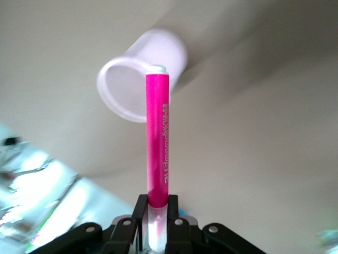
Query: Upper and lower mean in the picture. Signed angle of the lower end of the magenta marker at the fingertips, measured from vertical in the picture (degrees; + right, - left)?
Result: 0
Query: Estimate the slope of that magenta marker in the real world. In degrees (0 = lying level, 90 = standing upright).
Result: 32°
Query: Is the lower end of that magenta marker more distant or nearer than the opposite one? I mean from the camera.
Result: more distant
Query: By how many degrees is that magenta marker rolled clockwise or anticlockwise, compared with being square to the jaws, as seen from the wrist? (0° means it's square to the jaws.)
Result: clockwise by 2°
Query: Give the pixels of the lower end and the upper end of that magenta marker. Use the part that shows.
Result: (156, 252) and (158, 65)
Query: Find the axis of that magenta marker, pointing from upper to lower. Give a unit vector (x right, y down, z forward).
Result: x=-0.02, y=0.97, z=0.24
